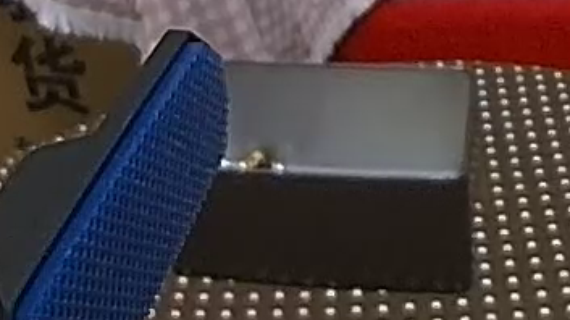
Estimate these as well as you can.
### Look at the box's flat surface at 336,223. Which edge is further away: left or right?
Left

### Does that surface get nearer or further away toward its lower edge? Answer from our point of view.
Further away

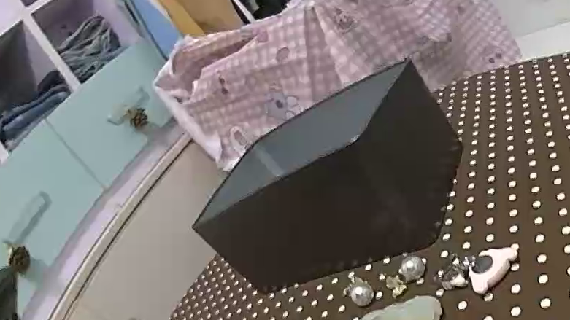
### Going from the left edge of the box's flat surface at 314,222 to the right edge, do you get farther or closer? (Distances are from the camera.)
Closer

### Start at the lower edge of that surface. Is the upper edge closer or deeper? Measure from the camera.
Closer

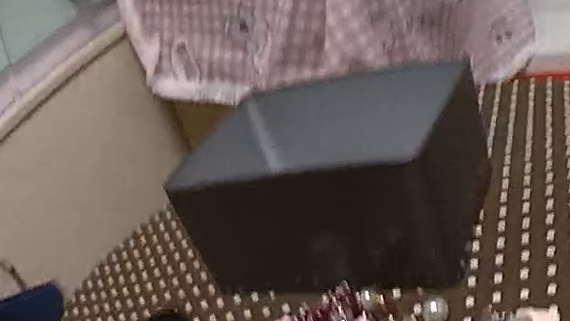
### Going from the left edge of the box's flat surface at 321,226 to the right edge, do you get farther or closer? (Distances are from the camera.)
Closer

